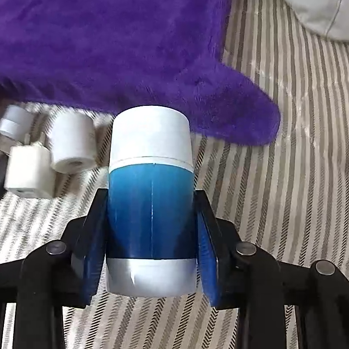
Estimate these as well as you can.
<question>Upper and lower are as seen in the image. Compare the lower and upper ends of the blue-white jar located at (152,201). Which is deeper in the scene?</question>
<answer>Upper</answer>
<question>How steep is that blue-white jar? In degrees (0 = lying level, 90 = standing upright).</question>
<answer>2°</answer>
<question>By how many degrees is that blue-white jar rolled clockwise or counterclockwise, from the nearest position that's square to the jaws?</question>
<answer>2° CW</answer>
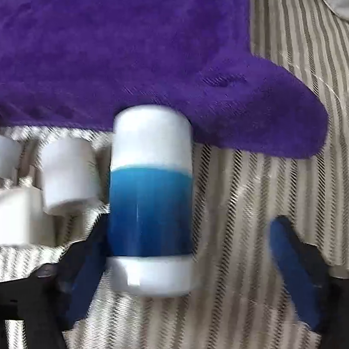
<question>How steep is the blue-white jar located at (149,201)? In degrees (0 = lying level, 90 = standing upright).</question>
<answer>6°</answer>
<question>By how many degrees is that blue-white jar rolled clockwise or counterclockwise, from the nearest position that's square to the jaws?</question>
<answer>3° CCW</answer>
